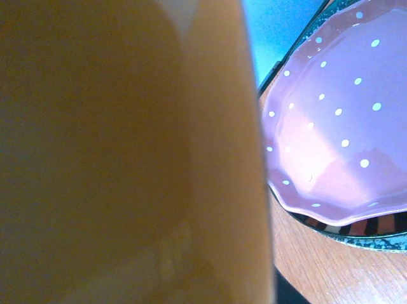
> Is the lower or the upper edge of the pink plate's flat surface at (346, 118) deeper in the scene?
Upper.
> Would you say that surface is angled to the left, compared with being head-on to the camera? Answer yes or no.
Yes.
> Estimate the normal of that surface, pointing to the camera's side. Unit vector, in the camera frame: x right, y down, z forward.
x=-0.87, y=-0.27, z=-0.41
